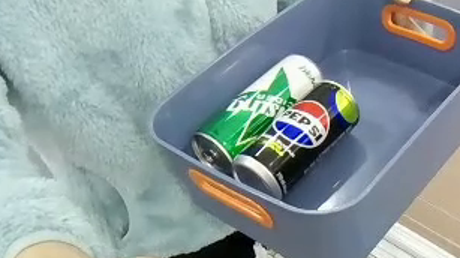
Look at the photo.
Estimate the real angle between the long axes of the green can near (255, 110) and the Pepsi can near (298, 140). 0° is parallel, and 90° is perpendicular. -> 3°
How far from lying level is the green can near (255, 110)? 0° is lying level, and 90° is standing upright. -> 1°
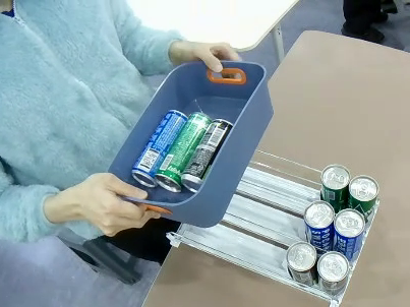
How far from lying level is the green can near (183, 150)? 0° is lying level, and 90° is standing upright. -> 6°
